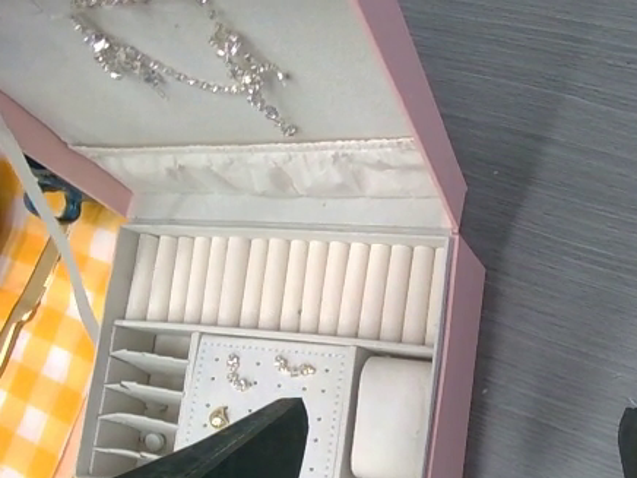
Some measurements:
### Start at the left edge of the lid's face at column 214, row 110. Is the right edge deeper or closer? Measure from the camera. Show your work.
Normal (right, down, forward): x=-0.25, y=0.88, z=-0.41
Result: closer

